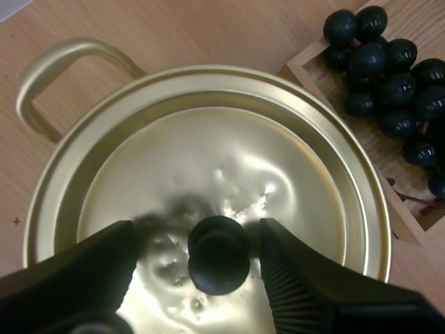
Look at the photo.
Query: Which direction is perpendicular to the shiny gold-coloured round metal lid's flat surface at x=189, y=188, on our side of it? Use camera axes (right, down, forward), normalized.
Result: (0.06, 0.00, -1.00)
